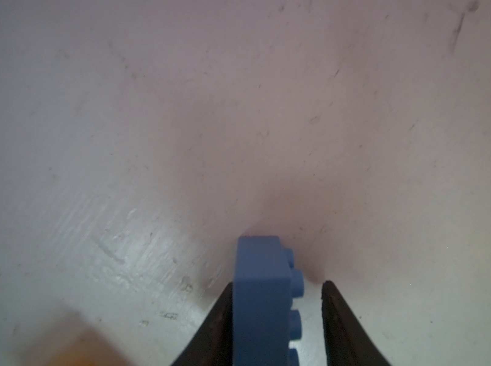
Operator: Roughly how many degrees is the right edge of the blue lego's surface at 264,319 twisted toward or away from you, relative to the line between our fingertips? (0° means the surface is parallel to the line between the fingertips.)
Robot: Away by 7 deg
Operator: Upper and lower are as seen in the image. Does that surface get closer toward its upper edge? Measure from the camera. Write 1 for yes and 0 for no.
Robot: 1
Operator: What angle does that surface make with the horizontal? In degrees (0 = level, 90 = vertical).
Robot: 4 deg
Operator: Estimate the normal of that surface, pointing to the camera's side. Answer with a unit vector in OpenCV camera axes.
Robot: (-0.01, 0.08, -1.00)
